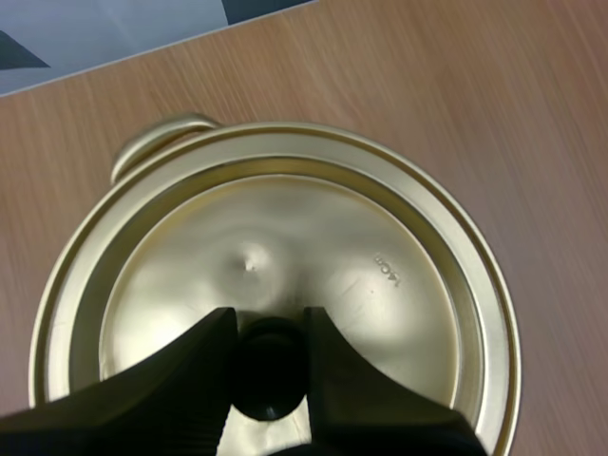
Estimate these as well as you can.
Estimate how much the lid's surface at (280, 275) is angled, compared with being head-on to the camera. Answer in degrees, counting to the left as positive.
4
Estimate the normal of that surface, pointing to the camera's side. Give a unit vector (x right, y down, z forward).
(-0.01, -0.09, -1.00)
